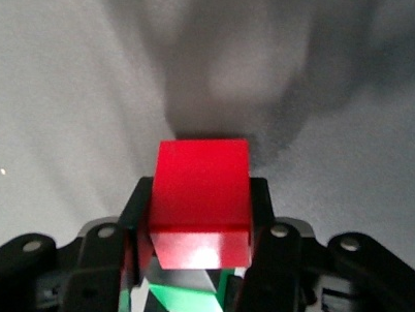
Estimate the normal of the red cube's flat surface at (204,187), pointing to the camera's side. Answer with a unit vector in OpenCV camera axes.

(-0.07, -0.60, -0.80)

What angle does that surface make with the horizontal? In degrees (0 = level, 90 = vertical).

88 deg

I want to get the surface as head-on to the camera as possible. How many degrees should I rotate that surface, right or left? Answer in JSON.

{"turn": "right", "degrees": 5}

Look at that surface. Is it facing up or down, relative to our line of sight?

up

